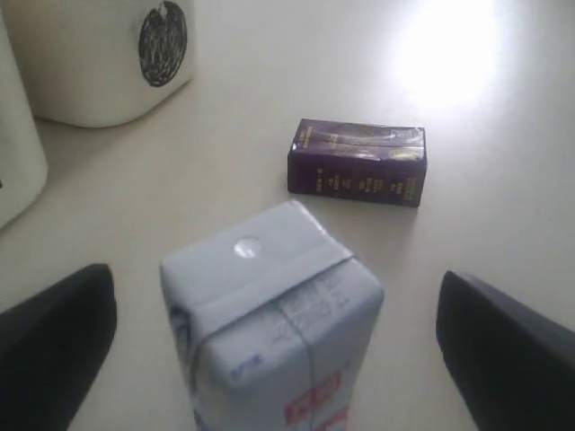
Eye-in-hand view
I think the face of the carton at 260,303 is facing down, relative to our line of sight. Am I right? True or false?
False
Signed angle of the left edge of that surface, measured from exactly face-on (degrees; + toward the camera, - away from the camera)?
-4
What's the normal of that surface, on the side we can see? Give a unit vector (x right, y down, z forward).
(-0.01, -0.71, -0.70)
